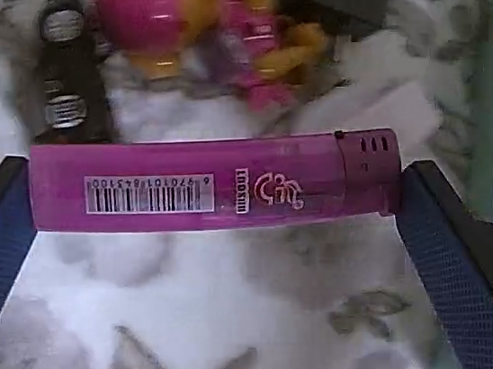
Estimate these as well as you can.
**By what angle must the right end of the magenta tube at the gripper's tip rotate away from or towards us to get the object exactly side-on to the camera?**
turn it 5 degrees towards us

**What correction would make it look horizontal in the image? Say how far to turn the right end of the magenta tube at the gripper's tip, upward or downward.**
turn it 4 degrees downward

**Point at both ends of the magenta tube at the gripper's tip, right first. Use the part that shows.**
(401, 168) and (30, 193)

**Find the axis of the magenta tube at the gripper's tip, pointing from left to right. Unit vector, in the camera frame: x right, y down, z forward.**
(0.99, -0.08, 0.14)

